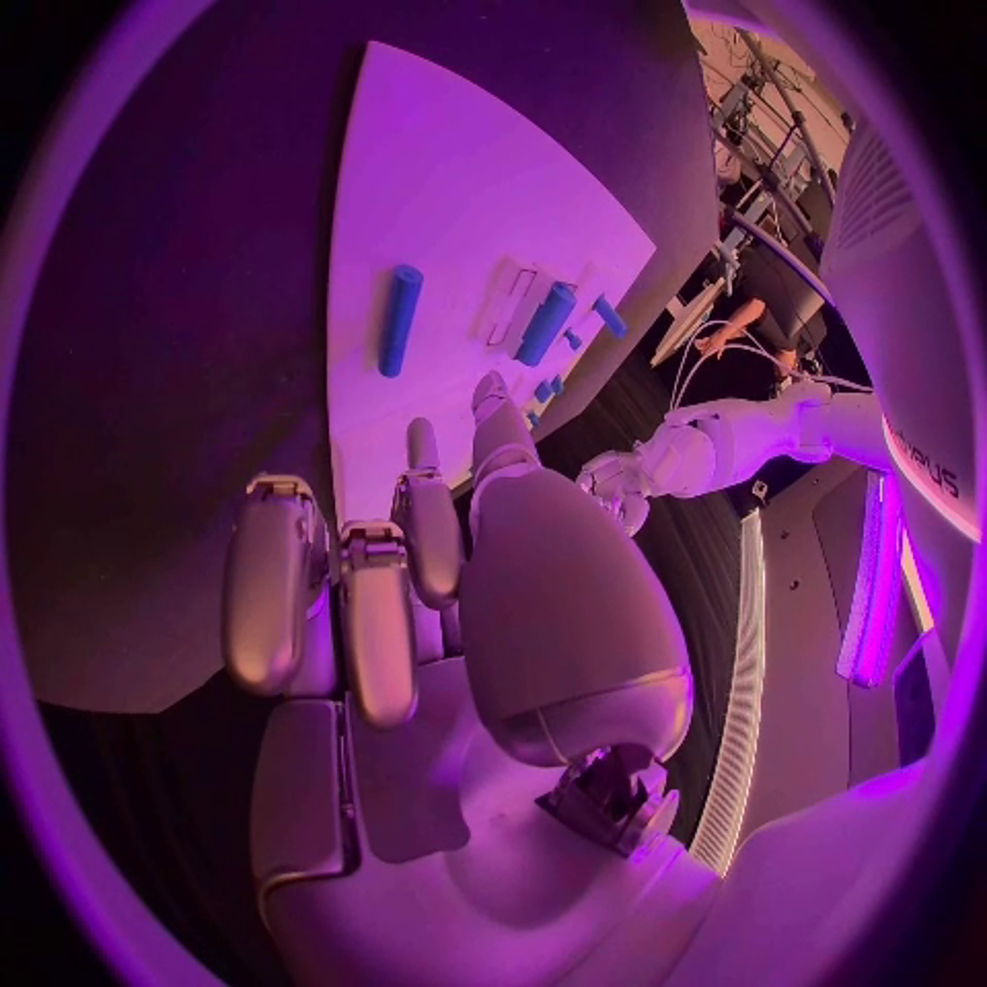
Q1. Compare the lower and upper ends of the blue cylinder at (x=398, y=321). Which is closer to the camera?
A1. The upper end.

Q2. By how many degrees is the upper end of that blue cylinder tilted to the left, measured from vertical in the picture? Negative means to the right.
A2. -12

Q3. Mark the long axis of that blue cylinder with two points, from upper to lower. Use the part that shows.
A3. (x=410, y=266) and (x=387, y=376)

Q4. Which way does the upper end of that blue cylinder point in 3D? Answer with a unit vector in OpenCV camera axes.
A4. x=0.43, y=-0.49, z=-0.76

